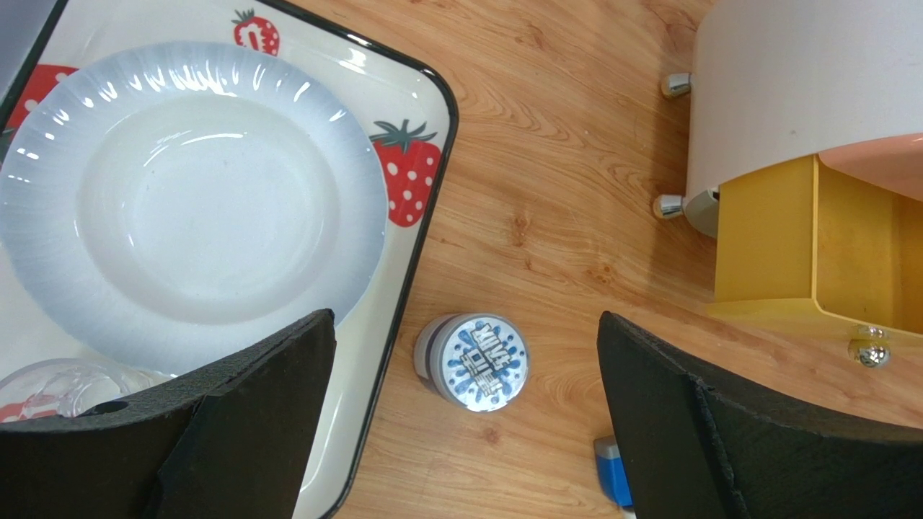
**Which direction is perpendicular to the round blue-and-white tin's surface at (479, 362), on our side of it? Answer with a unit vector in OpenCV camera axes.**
(0.31, -0.13, -0.94)

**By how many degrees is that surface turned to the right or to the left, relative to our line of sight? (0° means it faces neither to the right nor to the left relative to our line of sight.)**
right by 20°

